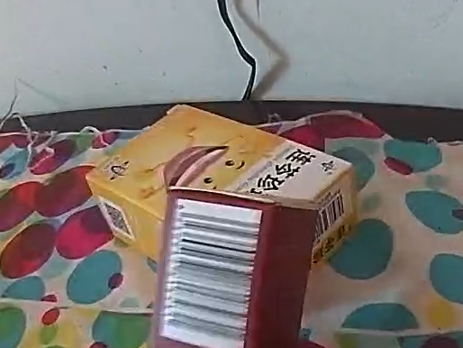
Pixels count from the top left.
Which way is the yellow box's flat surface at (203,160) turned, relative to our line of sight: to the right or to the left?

To the left.

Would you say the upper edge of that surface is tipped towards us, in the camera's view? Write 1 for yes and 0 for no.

0

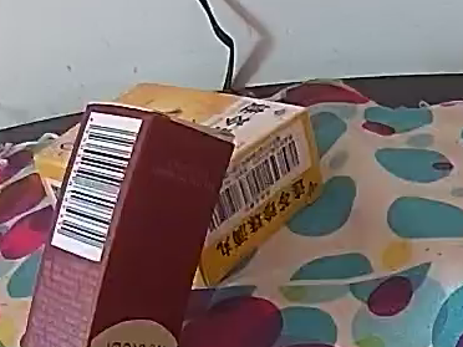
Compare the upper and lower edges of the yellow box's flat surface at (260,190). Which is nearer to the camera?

The upper edge.

